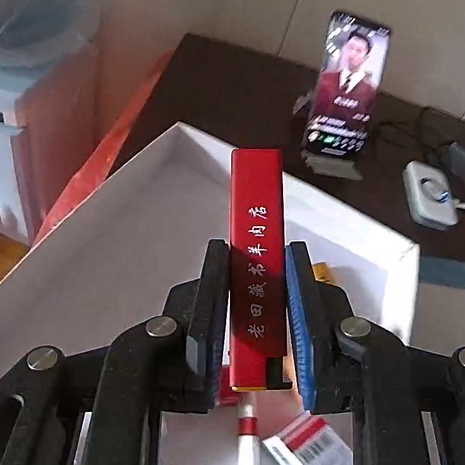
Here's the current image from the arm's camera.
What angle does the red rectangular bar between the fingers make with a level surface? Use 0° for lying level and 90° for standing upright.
18 deg
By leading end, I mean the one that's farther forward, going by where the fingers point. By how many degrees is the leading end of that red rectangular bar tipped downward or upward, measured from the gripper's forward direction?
45 deg up
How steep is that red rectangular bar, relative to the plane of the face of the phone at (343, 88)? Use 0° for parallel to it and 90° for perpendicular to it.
44 deg
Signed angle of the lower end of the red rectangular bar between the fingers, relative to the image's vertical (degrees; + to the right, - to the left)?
1
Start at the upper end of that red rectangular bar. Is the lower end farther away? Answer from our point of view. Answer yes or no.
no
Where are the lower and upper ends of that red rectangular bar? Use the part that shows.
(259, 391) and (255, 149)
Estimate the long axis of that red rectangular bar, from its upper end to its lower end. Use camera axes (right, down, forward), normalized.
[-0.01, 0.94, -0.33]
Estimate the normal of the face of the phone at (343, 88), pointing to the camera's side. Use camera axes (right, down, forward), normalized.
[0.12, 0.42, -0.90]
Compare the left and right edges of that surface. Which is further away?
right
